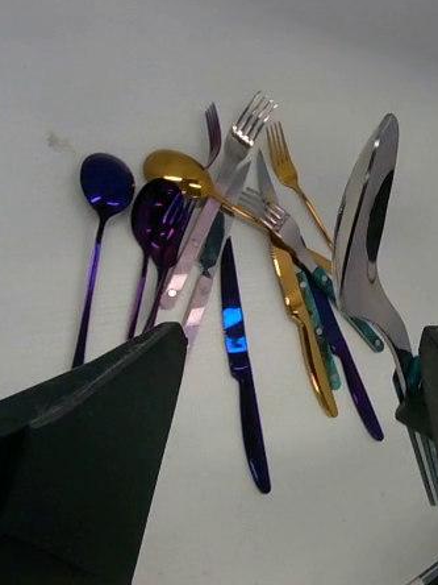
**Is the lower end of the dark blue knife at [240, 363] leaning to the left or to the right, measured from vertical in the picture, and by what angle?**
9 deg to the right

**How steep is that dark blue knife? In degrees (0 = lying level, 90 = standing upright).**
0 deg

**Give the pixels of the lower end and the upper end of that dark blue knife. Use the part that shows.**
[262, 494] and [220, 239]

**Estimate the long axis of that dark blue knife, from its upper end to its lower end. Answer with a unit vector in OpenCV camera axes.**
x=0.16, y=0.98, z=-0.09

